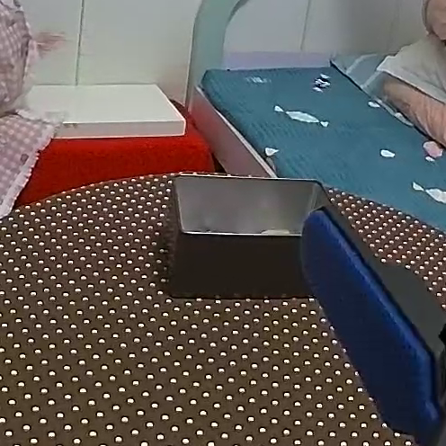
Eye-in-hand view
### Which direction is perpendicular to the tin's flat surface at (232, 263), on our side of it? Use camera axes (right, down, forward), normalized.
[0.13, 0.55, -0.83]

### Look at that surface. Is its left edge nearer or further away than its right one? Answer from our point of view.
Nearer

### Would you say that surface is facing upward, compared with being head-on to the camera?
No

